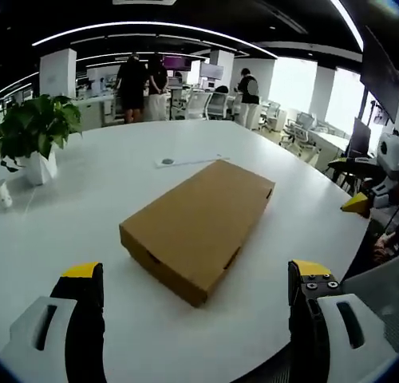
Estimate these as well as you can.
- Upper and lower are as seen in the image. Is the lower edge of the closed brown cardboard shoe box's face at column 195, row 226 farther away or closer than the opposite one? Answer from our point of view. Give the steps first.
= Normal (right, down, forward): x=0.11, y=-0.79, z=-0.61
Result: closer
